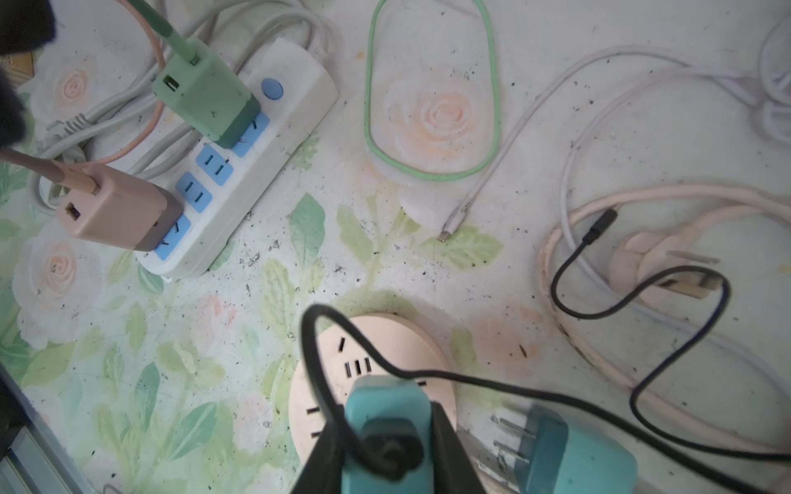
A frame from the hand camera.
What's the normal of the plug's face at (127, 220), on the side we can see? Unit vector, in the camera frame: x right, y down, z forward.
(0.77, 0.56, -0.31)
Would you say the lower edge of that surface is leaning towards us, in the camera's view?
No
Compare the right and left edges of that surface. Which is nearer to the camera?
Left
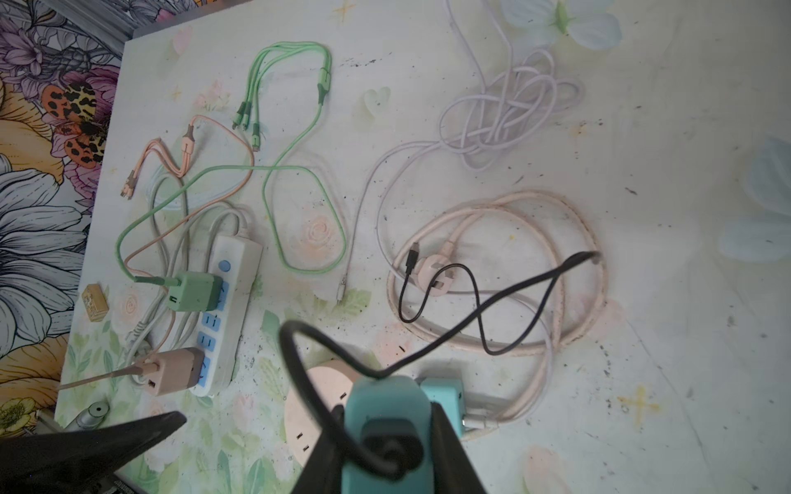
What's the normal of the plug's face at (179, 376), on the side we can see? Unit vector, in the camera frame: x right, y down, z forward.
(0.89, 0.19, -0.41)
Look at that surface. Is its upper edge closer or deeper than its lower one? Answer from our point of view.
Closer
